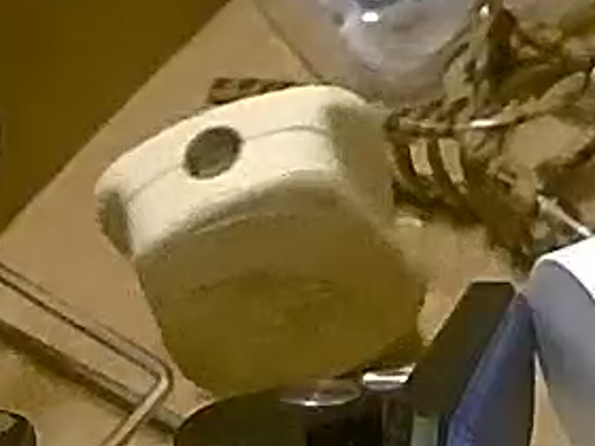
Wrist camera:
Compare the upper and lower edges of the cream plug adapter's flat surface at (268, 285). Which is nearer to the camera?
upper
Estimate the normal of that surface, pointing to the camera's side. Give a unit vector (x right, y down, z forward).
[0.15, 0.63, -0.76]
